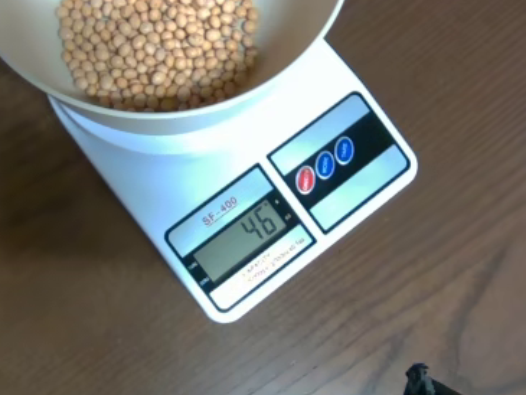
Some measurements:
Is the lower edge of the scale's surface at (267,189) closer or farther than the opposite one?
Closer
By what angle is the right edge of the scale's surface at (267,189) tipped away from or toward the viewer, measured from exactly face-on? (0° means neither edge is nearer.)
15 degrees away
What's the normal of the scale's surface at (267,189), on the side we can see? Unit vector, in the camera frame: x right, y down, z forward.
x=0.24, y=-0.16, z=-0.96
